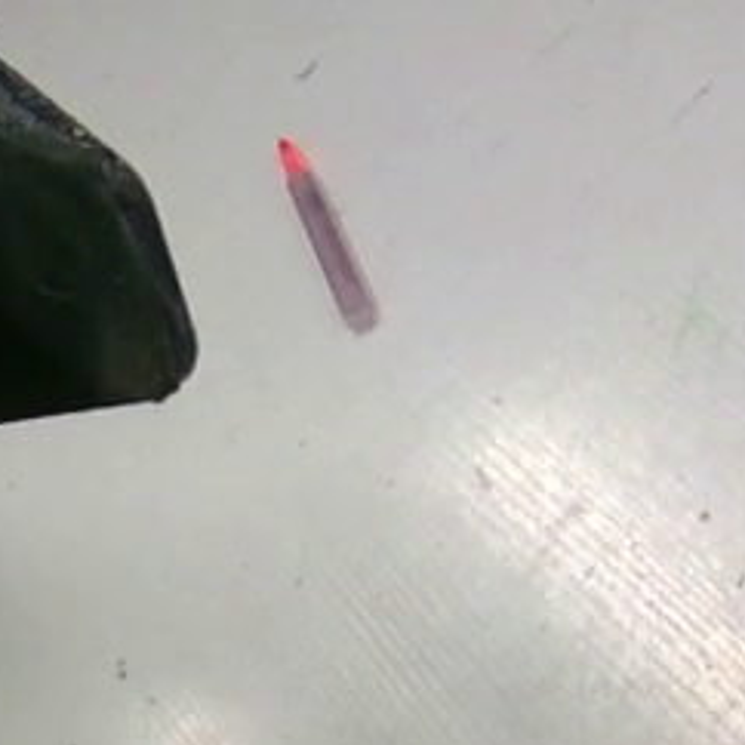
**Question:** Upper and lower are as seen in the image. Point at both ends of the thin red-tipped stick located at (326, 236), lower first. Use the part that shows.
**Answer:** (369, 331) and (281, 136)

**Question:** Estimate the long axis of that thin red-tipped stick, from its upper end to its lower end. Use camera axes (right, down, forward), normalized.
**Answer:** [0.35, 0.76, -0.54]

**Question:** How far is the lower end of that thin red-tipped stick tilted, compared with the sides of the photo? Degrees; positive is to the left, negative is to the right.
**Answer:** -24

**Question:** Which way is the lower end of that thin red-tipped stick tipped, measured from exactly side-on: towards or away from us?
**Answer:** Towards us

